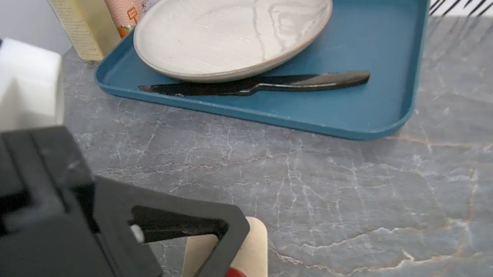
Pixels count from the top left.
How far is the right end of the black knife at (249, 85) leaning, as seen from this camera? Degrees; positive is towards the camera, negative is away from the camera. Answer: 8
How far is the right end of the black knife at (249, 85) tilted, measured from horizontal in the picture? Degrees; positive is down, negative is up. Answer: -3
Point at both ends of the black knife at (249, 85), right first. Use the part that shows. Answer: (369, 79) and (139, 92)
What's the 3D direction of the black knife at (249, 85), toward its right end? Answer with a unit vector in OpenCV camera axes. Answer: (0.99, 0.00, -0.13)
